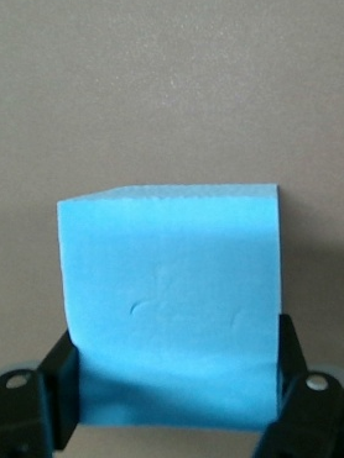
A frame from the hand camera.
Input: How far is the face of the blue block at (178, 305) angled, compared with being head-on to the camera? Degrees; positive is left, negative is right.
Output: 12
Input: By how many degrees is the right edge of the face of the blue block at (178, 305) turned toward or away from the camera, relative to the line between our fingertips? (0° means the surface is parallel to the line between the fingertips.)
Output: 7° toward.
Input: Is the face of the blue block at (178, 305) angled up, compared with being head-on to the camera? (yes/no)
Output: No.
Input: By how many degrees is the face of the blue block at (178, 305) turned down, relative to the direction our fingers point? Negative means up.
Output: -5
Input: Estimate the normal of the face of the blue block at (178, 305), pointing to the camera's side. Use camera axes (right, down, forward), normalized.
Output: x=-0.22, y=0.16, z=-0.96
